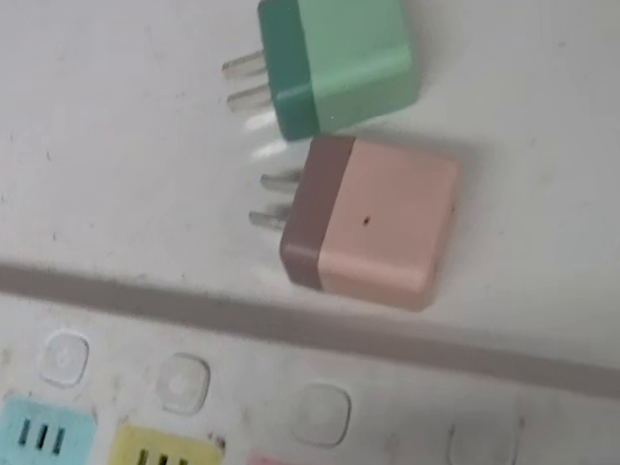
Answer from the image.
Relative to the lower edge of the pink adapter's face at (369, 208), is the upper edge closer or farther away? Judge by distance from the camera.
Farther away.
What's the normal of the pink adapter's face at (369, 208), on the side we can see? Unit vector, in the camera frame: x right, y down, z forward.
x=-0.14, y=-0.38, z=-0.91
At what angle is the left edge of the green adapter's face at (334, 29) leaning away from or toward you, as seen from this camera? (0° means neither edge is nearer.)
Away from me by 11°.
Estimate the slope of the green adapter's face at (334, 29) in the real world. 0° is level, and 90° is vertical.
1°.
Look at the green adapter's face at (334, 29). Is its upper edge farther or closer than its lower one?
Farther.
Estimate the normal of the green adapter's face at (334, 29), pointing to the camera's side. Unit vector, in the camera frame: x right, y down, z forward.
x=-0.16, y=-0.44, z=-0.88
